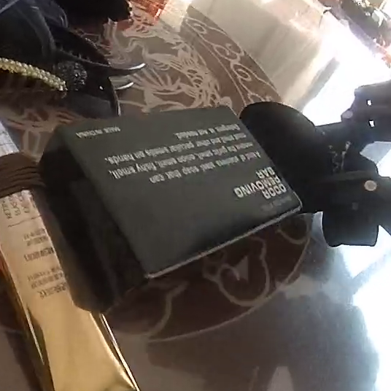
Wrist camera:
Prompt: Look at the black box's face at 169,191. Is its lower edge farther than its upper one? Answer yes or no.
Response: no

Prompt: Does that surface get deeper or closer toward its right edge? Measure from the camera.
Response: deeper

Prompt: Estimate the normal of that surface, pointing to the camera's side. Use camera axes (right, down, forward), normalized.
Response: [0.53, -0.57, -0.63]

